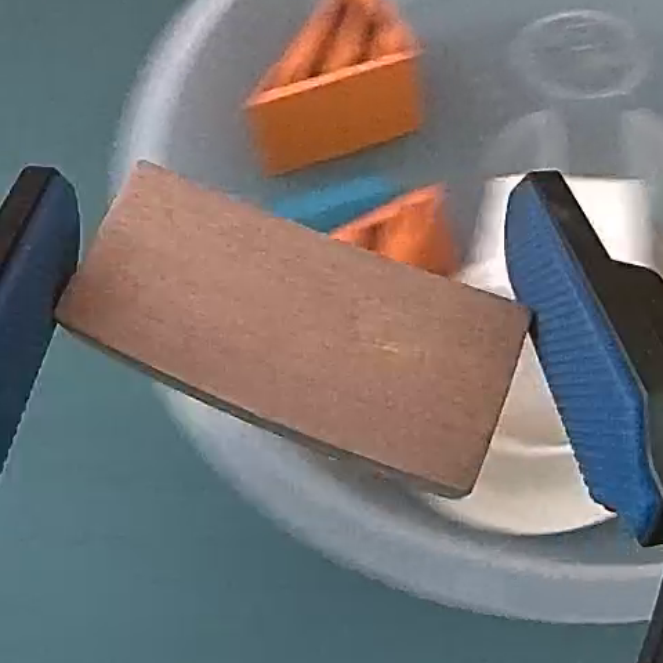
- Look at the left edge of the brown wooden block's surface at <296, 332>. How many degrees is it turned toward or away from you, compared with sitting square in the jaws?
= 1° toward
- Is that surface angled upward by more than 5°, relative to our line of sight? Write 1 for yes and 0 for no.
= 1
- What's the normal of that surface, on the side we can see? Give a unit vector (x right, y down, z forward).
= x=0.07, y=-0.24, z=-0.97
